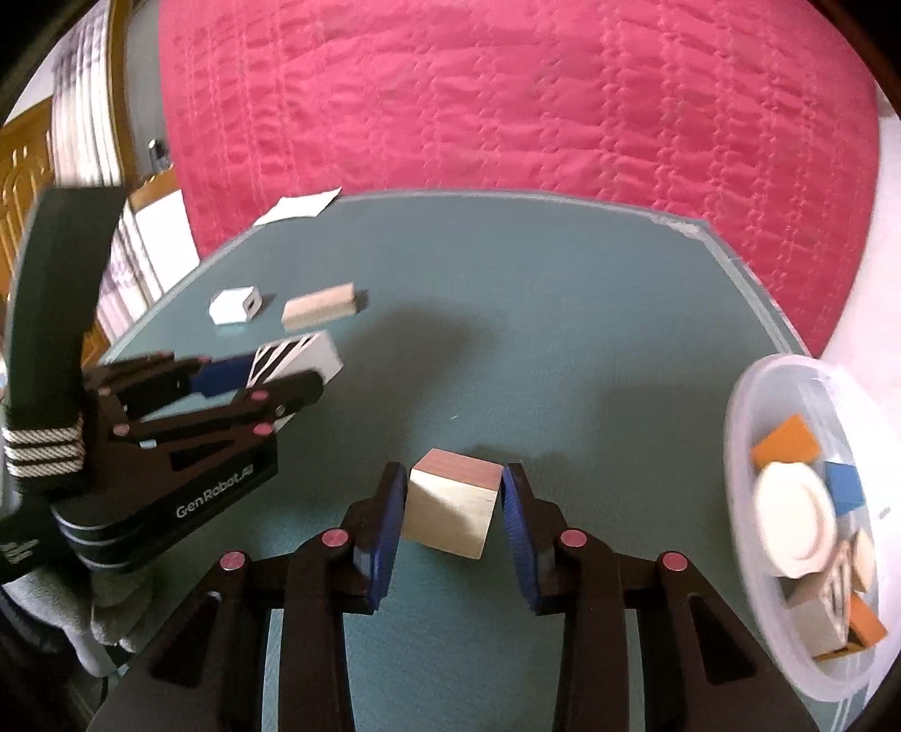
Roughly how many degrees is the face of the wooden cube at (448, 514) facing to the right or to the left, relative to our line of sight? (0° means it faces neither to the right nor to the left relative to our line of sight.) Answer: to the left by 15 deg
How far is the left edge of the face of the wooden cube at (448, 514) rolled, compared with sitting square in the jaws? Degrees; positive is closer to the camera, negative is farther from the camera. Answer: -12
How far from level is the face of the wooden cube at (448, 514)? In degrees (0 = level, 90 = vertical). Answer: 55 deg
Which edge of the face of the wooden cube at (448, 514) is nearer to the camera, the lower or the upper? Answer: the upper edge
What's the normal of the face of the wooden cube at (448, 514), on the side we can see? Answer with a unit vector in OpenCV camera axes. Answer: [-0.22, 0.14, -0.97]
